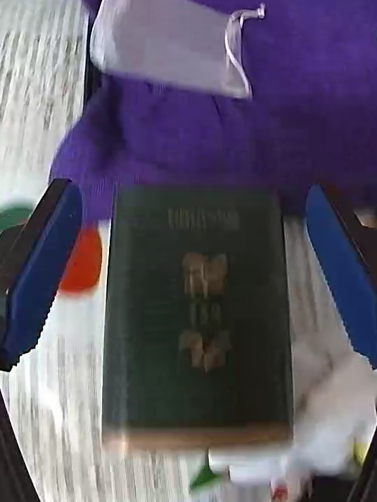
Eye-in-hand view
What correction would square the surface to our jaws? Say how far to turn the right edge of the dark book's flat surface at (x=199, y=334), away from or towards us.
turn it towards us by 8 degrees

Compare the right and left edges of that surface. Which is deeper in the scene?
the right edge

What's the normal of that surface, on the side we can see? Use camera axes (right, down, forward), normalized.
x=0.14, y=-0.22, z=-0.97

